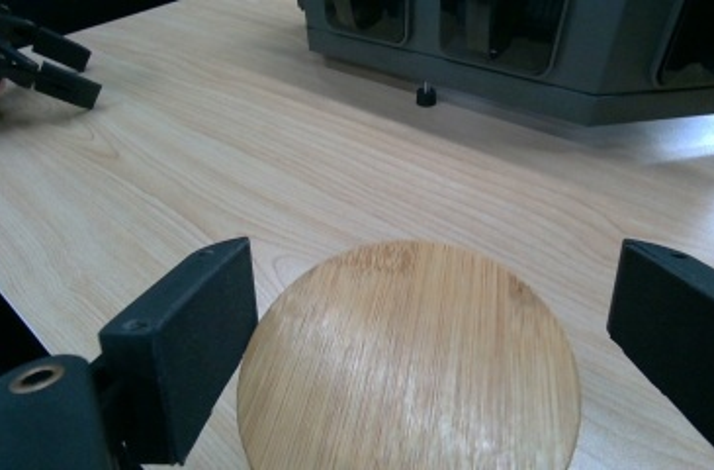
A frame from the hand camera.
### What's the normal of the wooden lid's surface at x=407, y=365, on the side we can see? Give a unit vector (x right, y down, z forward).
[-0.11, -0.69, -0.71]

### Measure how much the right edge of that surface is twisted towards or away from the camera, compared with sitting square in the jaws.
towards by 3 degrees

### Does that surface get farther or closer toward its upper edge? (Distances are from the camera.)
farther

